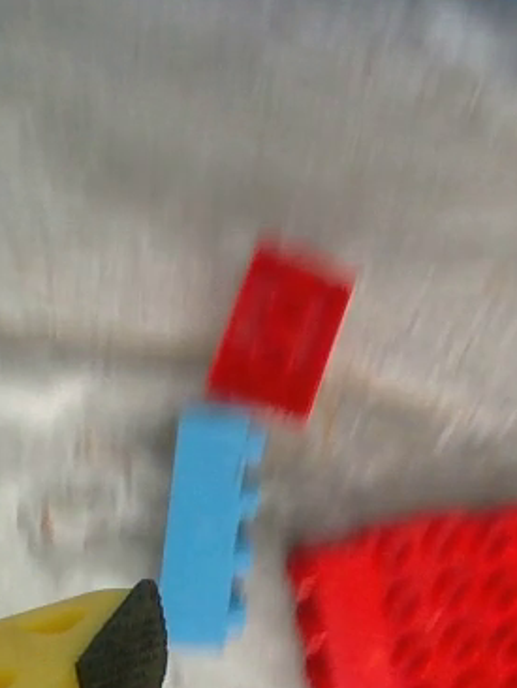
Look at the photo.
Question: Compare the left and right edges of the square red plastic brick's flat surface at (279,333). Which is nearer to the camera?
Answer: the left edge

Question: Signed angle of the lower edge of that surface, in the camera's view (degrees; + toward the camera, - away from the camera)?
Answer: 7

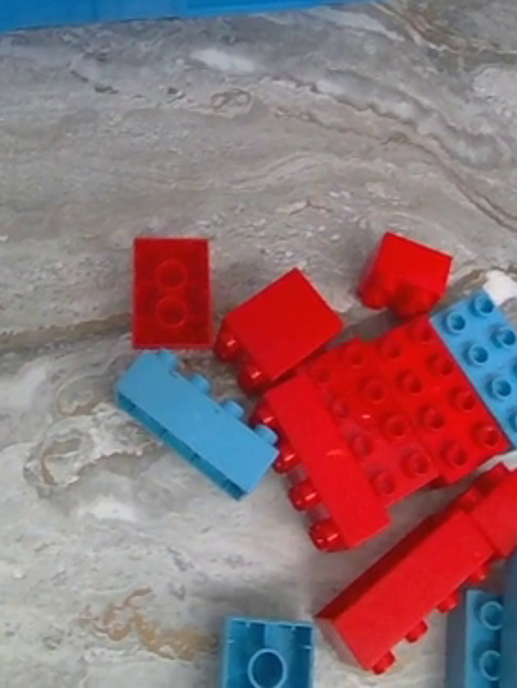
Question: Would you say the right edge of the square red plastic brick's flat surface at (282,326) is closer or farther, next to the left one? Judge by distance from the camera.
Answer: farther

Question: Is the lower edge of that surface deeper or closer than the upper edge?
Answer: closer

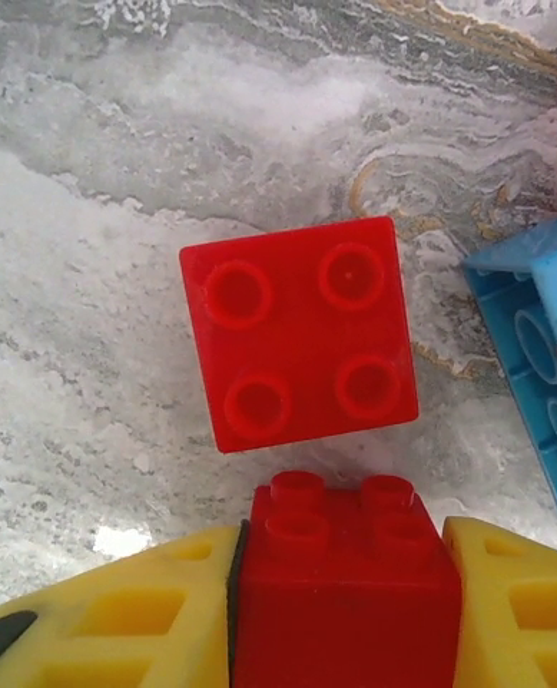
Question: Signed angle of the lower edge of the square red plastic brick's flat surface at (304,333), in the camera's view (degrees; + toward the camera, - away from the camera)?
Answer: -7

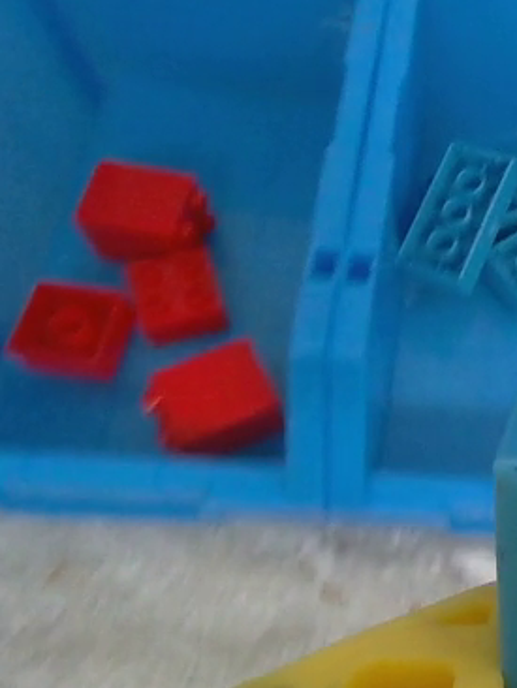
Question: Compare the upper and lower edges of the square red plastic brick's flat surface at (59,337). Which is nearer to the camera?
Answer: the lower edge

